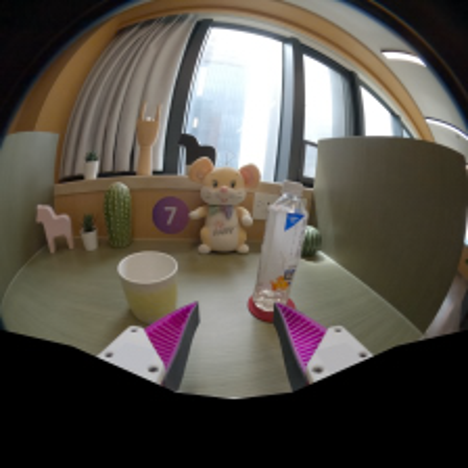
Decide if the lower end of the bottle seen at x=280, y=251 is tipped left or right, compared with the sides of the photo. left
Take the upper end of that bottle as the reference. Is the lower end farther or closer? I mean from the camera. farther
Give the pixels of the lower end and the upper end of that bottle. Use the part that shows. x=260, y=319 and x=295, y=182
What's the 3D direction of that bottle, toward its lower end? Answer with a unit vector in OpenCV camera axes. x=-0.14, y=0.94, z=0.31
